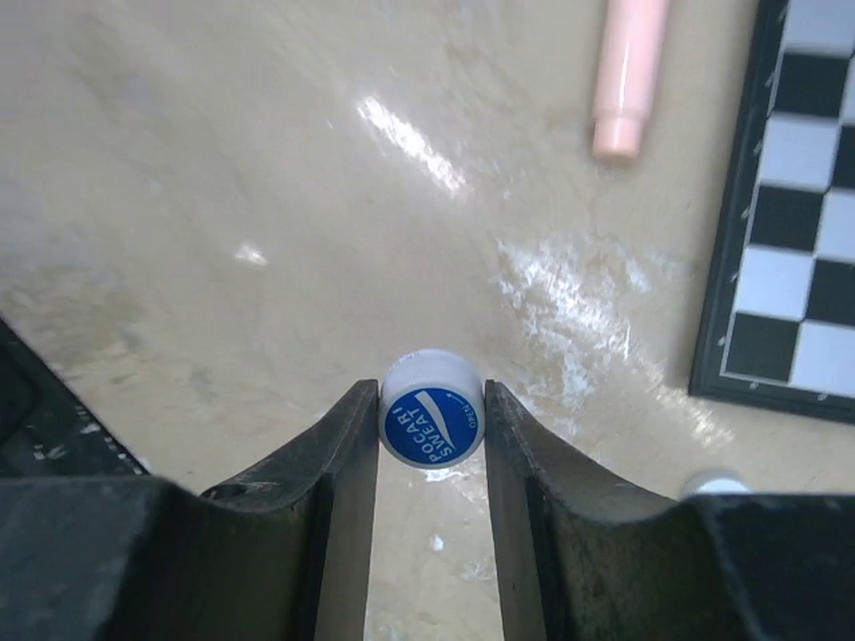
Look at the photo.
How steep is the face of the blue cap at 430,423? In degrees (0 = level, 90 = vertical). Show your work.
Normal (right, down, forward): [0.04, 0.32, -0.95]
Up: [-0.14, 0.00, -0.99]
Result: 21 deg.
